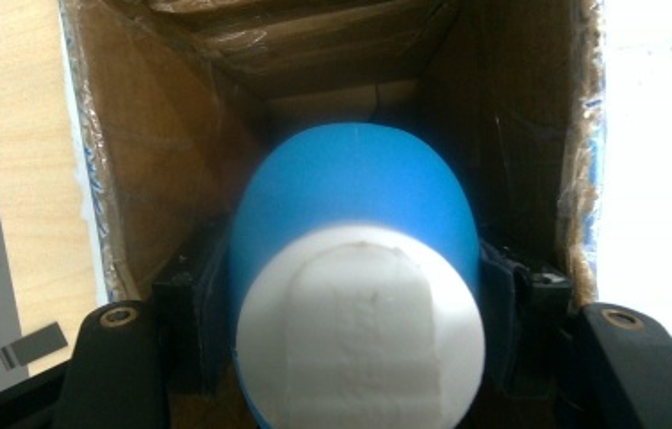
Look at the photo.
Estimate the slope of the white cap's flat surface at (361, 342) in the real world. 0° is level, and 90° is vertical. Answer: 14°.
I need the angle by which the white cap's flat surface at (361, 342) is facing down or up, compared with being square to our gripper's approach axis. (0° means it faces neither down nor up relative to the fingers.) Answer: 26° up.
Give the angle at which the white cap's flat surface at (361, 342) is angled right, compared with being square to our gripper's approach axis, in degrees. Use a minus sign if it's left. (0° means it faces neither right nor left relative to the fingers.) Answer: -6
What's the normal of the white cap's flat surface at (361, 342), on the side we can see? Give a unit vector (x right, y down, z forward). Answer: [-0.02, -0.15, -0.99]
